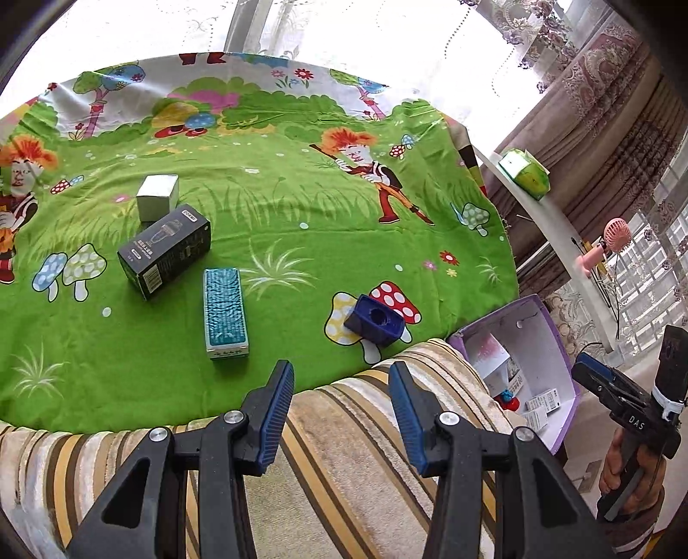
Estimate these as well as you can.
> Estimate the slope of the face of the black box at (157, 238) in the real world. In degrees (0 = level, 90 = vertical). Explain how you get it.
Normal (right, down, forward): (0.37, -0.56, -0.75)
Up: (0.35, -0.57, -0.75)
Result: 1°.
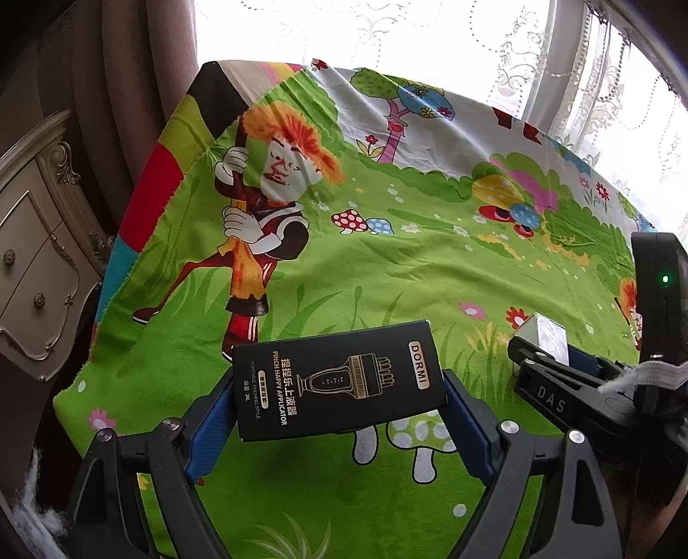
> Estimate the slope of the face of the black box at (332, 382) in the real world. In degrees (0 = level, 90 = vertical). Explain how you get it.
Normal (right, down, forward): (0.10, -0.49, -0.87)
Up: (0.11, -0.64, -0.76)
Result: 11°.
